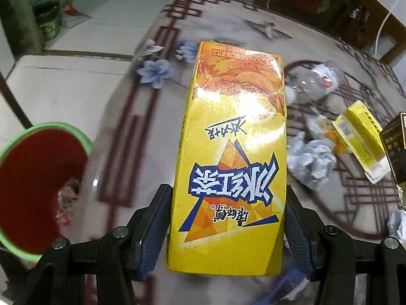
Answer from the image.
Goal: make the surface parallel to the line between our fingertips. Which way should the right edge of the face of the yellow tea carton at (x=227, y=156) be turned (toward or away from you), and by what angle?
Turn it 7 deg toward me.

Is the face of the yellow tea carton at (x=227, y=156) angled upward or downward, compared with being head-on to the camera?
Upward.

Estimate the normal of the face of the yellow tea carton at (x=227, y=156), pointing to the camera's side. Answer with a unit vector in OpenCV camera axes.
x=0.05, y=-0.27, z=-0.96

